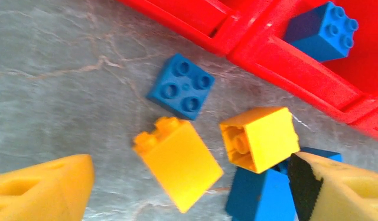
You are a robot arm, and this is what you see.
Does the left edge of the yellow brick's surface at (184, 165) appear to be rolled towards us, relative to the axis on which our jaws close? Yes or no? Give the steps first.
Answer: Normal (right, down, forward): (0.38, 0.01, -0.92)
Line between the fingertips: (1.00, -0.01, -0.01)
Result: yes
